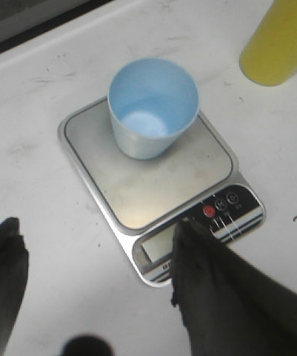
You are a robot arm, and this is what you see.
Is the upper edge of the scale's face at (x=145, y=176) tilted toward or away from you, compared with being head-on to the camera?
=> away
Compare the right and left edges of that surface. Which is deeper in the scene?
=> the right edge
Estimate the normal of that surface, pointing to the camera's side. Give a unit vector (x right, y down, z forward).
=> (0.14, -0.27, -0.95)
